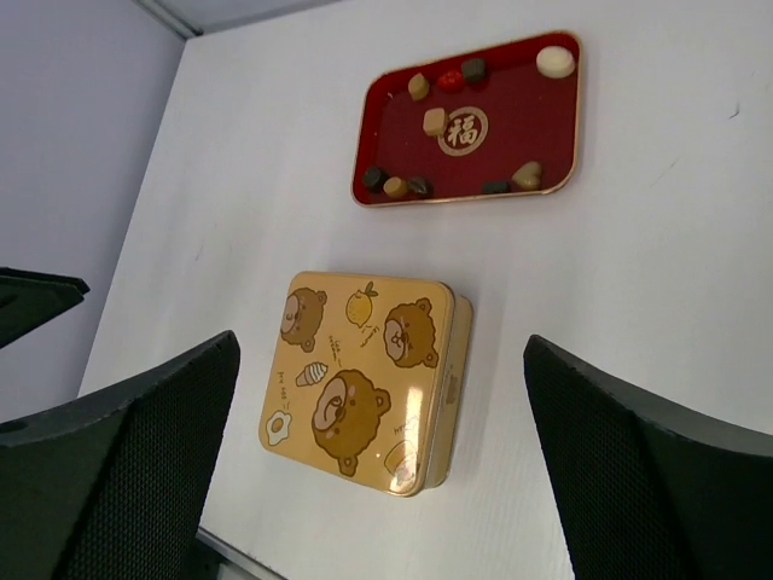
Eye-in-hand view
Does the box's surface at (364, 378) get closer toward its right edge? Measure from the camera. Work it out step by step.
Normal (right, down, forward): x=-0.49, y=-0.22, z=-0.84
Result: yes
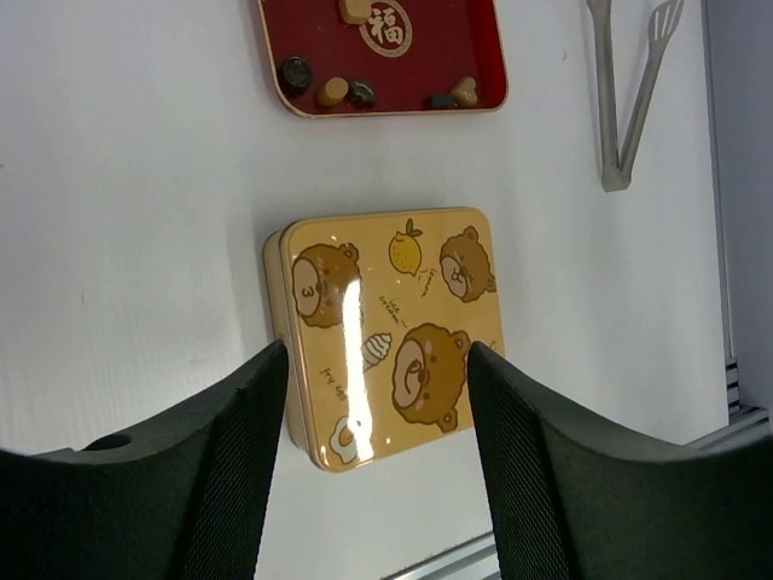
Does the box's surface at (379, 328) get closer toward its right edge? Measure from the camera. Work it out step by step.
Normal (right, down, forward): x=0.47, y=-0.02, z=-0.88
Result: no
